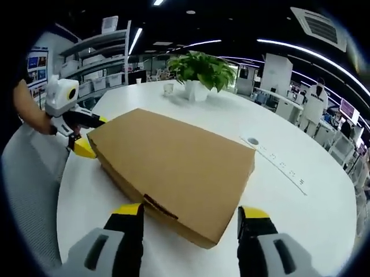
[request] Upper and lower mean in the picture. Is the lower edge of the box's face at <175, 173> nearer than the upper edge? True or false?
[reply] true
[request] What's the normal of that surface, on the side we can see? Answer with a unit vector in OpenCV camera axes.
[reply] x=0.00, y=-0.82, z=-0.57
